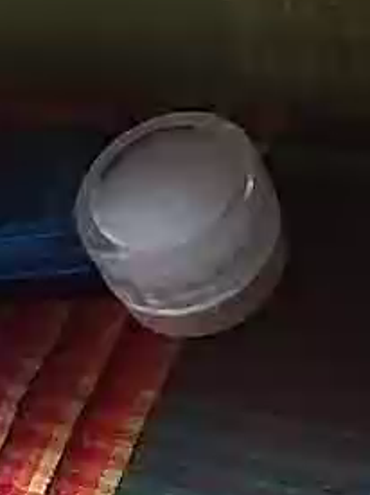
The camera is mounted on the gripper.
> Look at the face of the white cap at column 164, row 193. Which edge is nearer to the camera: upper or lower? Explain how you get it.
Normal (right, down, forward): x=-0.36, y=-0.54, z=-0.76
Result: The lower edge
